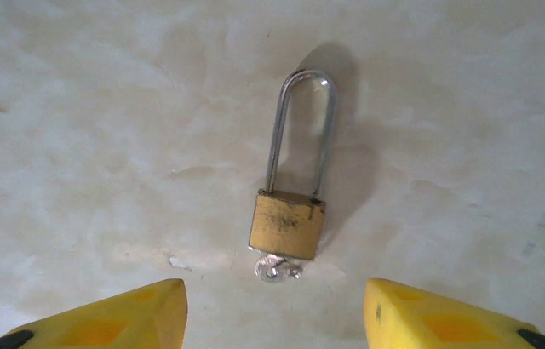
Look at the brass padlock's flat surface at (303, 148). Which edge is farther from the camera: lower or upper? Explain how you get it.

Normal (right, down, forward): x=-0.07, y=0.24, z=-0.97
Result: lower

